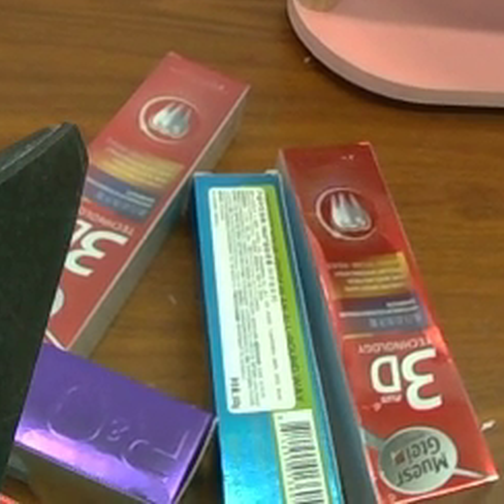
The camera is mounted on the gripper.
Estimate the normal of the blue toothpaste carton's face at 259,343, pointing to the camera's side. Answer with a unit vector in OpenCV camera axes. x=0.15, y=-0.55, z=-0.82
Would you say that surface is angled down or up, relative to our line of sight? up
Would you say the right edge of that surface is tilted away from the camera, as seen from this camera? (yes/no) yes
